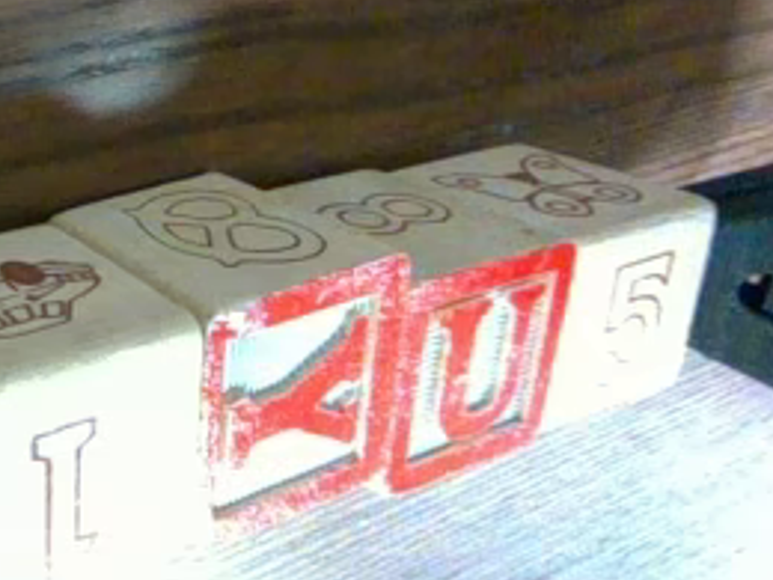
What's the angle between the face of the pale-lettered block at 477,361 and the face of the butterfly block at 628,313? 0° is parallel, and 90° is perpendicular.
1°
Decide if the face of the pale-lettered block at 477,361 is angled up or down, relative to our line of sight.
down
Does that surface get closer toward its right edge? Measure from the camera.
no
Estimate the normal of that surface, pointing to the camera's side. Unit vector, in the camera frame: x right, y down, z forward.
(0.75, 0.34, -0.57)
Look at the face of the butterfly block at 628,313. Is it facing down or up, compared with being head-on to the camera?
down
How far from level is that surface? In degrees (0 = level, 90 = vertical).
3°
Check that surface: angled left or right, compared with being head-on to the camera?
right
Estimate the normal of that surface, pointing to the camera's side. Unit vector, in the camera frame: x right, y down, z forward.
(0.74, 0.35, -0.58)
